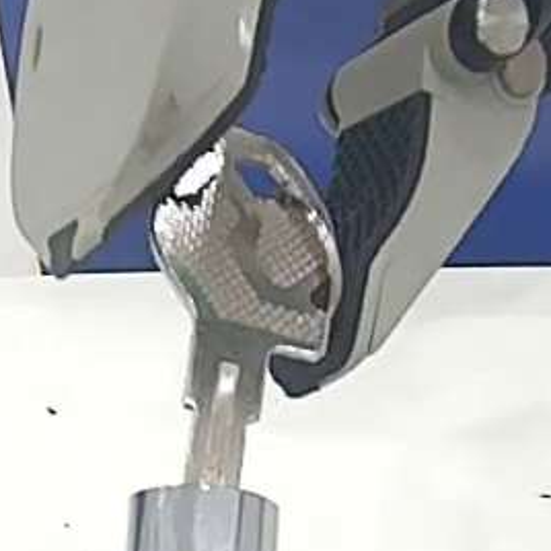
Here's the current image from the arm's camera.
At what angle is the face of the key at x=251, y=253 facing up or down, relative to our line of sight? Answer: 13° up
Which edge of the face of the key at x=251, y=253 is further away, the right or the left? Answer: The right edge
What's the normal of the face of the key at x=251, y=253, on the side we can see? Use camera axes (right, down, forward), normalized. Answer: (0.35, -0.20, -0.92)
